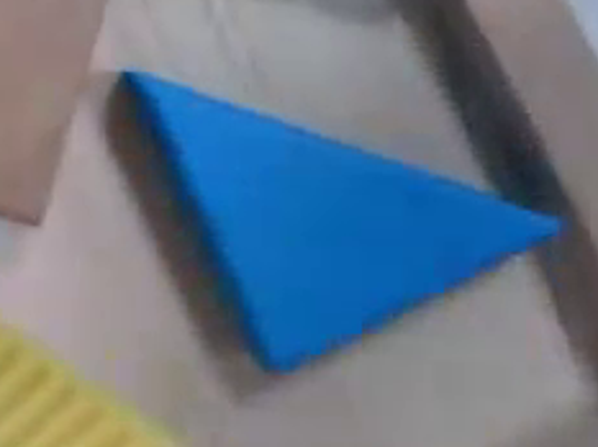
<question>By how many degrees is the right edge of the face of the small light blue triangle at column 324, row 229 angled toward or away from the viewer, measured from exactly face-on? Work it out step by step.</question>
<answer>Normal (right, down, forward): x=0.31, y=0.08, z=-0.95
Result: 19° away from the viewer</answer>
